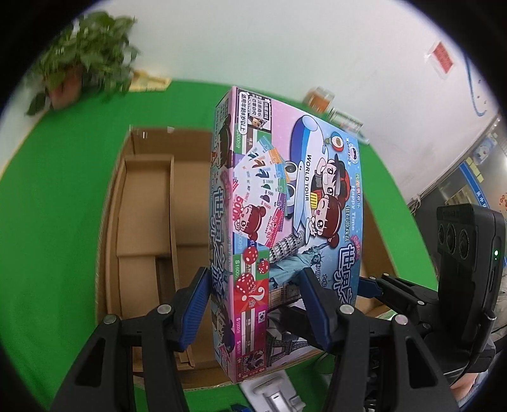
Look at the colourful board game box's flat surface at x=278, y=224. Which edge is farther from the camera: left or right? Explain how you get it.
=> Normal (right, down, forward): x=0.46, y=-0.08, z=-0.88
Result: right
